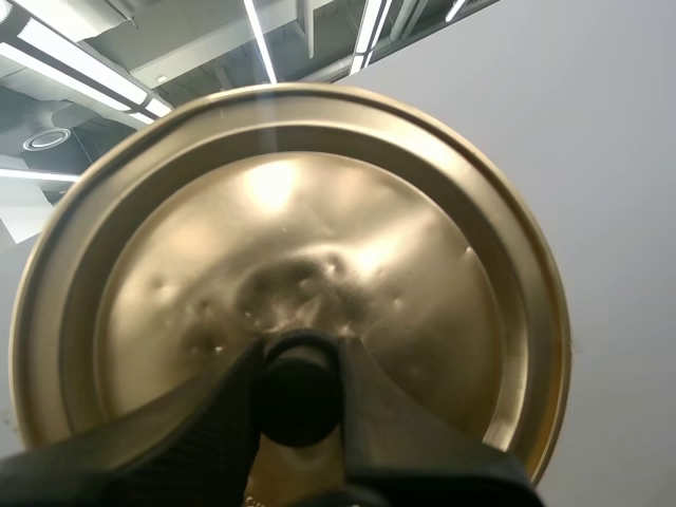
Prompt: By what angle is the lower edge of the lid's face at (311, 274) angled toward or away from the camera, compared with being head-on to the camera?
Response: Away by 3 degrees.

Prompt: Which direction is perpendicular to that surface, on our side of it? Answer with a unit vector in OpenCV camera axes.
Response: x=0.04, y=0.01, z=-1.00

